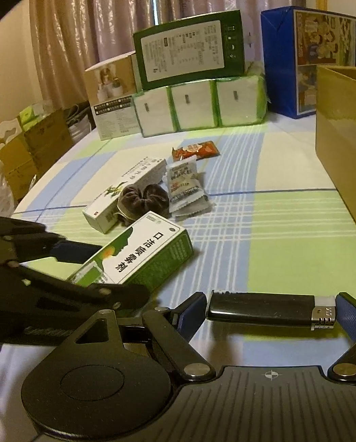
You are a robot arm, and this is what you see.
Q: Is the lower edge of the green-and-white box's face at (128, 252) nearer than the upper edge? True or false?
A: True.
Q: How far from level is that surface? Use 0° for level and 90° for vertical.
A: 3 deg.
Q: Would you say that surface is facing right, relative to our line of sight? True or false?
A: False.
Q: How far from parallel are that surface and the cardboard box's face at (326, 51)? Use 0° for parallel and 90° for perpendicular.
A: 88 deg.
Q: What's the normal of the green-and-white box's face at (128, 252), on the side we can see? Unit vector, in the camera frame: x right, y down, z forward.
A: (-0.23, -0.76, -0.61)
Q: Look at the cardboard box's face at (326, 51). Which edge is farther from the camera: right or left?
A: The right edge.
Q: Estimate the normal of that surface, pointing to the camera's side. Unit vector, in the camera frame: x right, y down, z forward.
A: (0.34, 0.48, -0.80)
